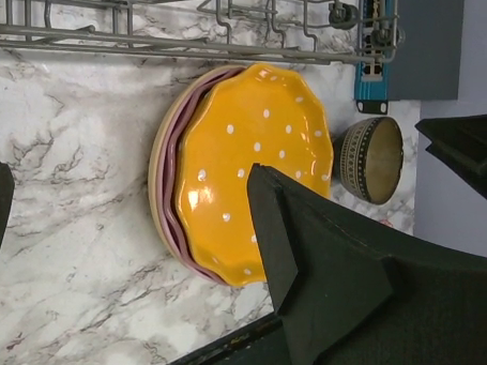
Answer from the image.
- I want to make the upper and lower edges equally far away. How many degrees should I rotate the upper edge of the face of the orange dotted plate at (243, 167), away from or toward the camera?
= Turn it away from the camera by 13 deg.
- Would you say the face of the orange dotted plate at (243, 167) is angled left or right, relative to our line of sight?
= Right.
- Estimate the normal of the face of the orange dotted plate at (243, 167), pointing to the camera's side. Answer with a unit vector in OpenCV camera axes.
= (0.71, 0.18, -0.68)
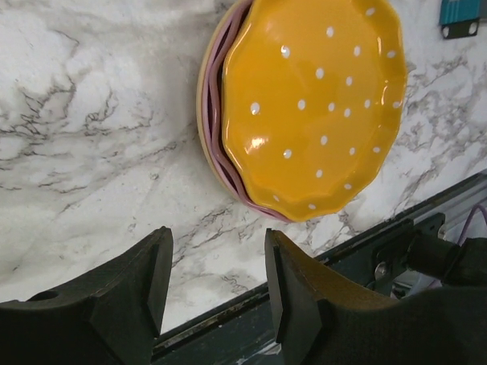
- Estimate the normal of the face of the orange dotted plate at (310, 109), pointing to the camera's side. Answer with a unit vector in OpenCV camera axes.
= (0.52, 0.25, -0.82)
